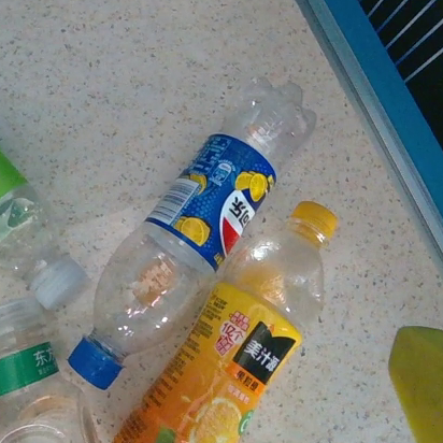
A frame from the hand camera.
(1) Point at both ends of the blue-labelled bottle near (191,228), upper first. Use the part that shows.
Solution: (293,83) and (86,379)
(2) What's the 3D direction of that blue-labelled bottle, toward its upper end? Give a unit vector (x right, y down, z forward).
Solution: [0.55, -0.81, 0.22]
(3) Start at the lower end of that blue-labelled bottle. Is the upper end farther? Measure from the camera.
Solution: Yes
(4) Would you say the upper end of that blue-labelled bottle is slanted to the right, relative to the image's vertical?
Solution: Yes
